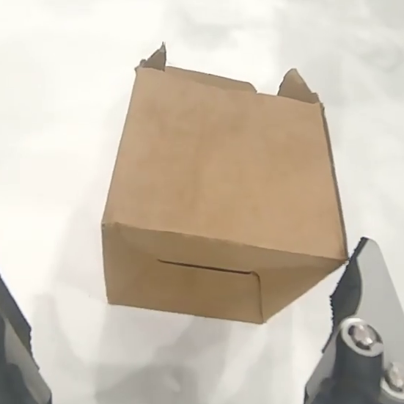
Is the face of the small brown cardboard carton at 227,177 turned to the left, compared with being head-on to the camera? no
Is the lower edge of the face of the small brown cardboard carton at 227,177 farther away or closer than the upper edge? closer
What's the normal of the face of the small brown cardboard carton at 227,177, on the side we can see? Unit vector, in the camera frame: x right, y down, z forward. x=0.19, y=-0.54, z=-0.82
